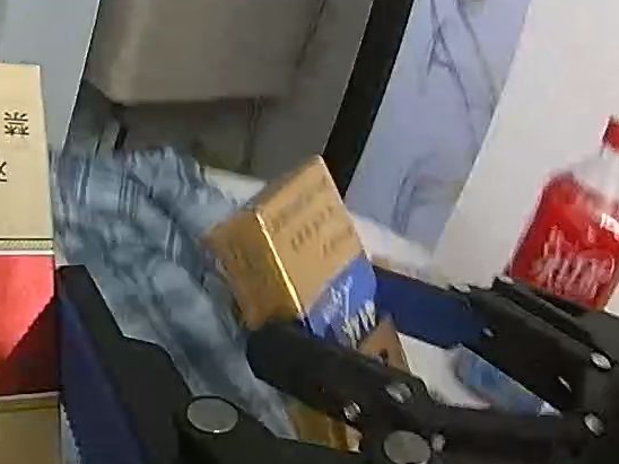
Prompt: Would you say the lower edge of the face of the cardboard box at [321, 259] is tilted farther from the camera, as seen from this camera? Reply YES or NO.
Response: NO

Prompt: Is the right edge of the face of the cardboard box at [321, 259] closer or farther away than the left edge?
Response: farther away

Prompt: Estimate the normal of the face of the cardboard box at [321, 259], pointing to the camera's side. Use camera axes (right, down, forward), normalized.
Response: [0.81, -0.29, -0.52]

